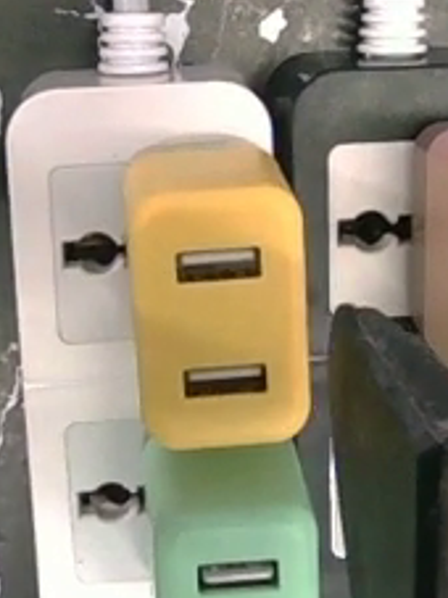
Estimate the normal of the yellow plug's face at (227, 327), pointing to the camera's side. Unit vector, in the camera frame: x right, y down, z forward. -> [0.07, 0.29, -0.96]
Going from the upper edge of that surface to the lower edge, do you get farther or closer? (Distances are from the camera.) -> Farther
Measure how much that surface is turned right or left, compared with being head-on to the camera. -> Right by 4°
